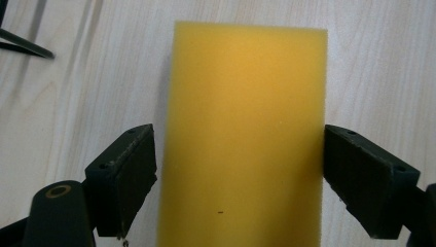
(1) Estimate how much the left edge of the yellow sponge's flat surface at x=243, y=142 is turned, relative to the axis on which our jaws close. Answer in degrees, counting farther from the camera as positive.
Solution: 0
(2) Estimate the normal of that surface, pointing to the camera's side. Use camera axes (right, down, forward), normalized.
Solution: (-0.01, -0.08, -1.00)
